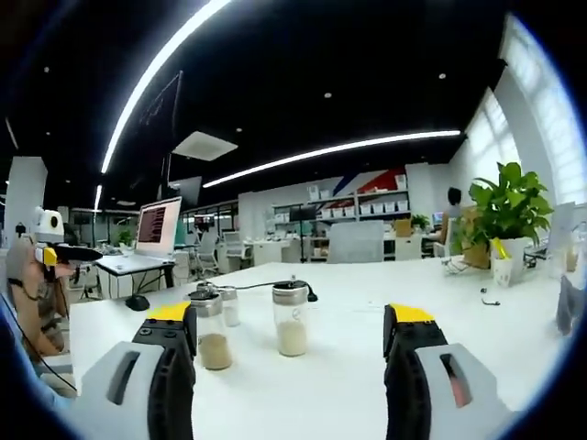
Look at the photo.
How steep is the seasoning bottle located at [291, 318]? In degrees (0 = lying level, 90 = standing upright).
87 deg.
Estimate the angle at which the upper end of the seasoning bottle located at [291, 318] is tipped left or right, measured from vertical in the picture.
1 deg left.
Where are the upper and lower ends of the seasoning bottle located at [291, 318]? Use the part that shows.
[290, 280] and [292, 356]
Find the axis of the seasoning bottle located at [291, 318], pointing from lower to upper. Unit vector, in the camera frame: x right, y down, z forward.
(-0.02, -1.00, 0.06)
